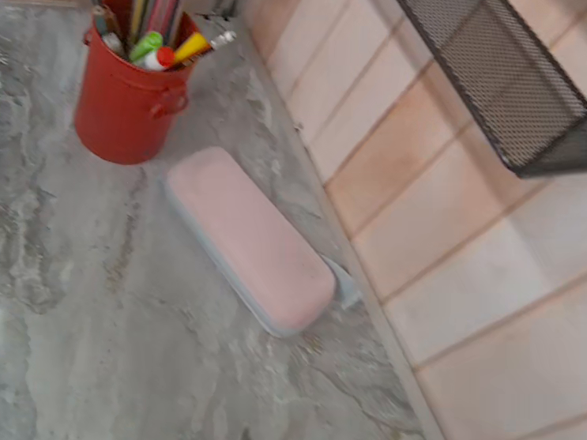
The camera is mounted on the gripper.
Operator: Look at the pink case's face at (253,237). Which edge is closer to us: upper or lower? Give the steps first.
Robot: Normal (right, down, forward): (0.28, -0.44, -0.85)
Result: Lower.
